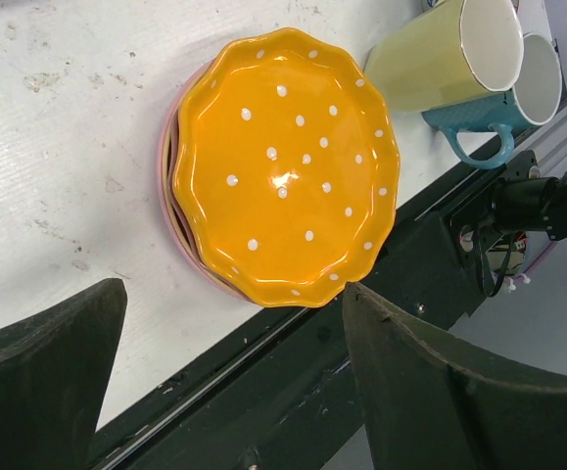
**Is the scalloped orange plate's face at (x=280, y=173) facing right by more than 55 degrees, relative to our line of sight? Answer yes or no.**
no

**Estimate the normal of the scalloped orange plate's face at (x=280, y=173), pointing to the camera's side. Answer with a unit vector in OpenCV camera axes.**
x=0.57, y=0.04, z=-0.82

